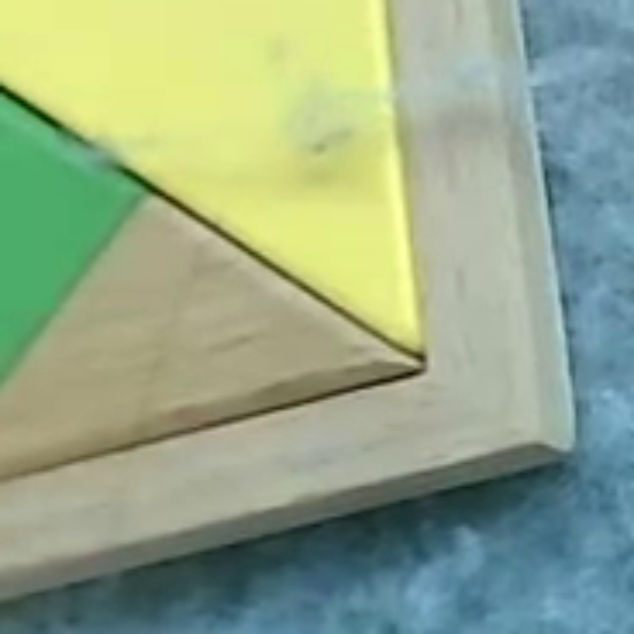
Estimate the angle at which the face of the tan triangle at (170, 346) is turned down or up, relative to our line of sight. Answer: 14 degrees up
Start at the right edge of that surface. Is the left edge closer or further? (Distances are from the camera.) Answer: further
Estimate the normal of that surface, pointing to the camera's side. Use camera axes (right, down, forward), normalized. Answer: x=-0.51, y=-0.21, z=-0.84
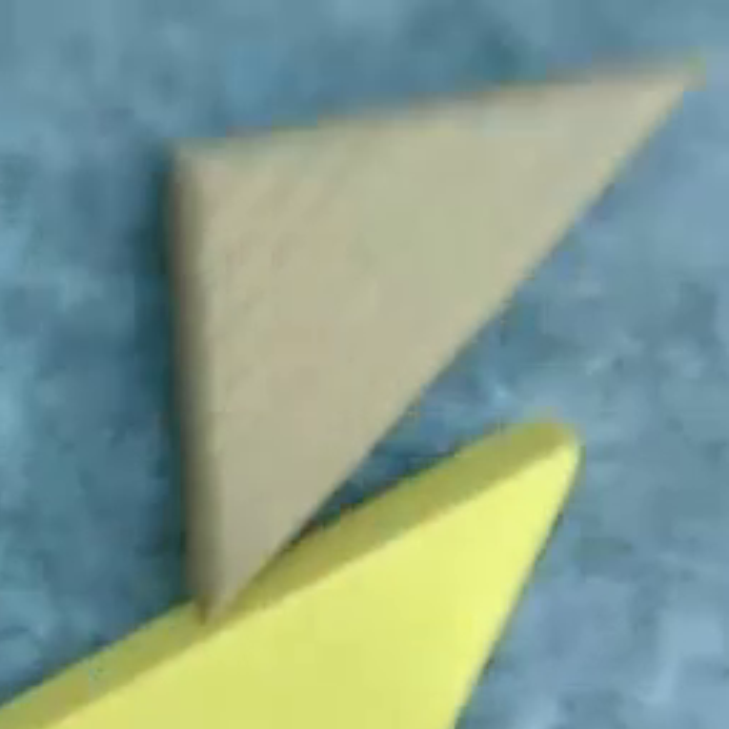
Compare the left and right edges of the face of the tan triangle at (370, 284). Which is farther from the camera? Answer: right
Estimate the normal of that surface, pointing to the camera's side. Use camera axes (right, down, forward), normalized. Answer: x=0.30, y=0.24, z=-0.92
